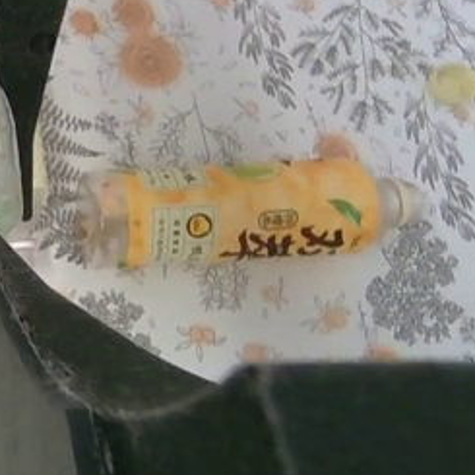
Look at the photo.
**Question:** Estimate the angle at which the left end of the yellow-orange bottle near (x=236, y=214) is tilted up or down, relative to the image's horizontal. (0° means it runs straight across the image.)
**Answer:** Down by 3°

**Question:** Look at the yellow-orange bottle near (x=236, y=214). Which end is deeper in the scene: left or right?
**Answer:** Right

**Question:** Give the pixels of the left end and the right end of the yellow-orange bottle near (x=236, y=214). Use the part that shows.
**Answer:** (x=77, y=222) and (x=422, y=204)

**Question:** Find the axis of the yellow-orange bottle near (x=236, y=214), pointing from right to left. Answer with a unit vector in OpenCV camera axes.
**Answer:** (-0.93, 0.07, -0.37)

